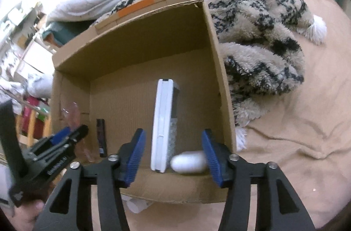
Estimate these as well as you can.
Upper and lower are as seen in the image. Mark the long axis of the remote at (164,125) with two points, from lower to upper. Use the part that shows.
(161,172) and (168,78)
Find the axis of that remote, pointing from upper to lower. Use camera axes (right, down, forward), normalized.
x=-0.09, y=1.00, z=0.05
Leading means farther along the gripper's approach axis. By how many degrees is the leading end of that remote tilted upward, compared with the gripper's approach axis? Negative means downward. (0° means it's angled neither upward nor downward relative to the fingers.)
70
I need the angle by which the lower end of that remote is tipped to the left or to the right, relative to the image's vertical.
left by 5°
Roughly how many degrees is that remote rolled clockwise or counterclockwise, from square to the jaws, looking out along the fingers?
CW by 5°
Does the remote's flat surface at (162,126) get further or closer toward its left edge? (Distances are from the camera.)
further
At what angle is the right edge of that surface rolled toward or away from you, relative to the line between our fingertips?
toward by 16°
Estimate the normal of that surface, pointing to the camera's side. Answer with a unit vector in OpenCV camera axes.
x=-0.26, y=0.01, z=-0.96
